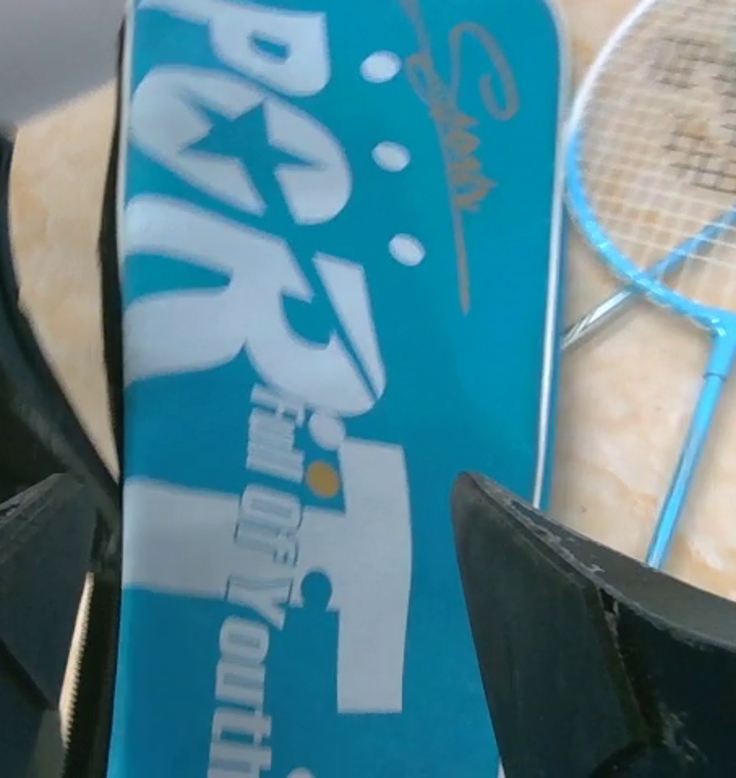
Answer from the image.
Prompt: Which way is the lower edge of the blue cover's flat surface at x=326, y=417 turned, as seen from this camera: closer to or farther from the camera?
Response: Closer to the camera.

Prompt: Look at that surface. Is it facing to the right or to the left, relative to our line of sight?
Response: To the right.

